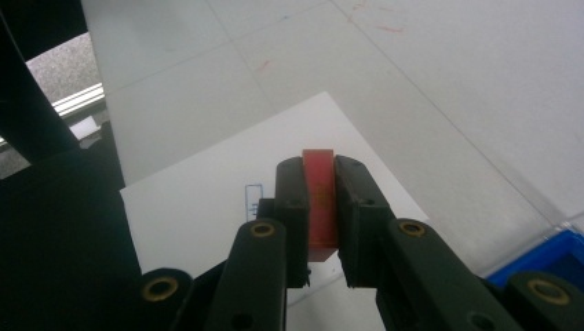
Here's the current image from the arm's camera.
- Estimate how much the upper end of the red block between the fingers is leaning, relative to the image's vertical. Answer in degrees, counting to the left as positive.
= 4
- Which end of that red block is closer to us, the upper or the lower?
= the lower end
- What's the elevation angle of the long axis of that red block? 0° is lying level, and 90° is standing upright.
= 3 degrees
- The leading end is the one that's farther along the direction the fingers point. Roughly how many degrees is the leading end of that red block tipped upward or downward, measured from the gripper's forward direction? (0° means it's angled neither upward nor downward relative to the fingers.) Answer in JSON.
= {"direction": "up", "degrees": 41}
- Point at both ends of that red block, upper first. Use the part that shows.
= (318, 149) and (325, 261)
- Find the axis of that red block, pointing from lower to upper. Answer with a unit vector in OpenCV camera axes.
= (-0.01, -0.86, 0.51)
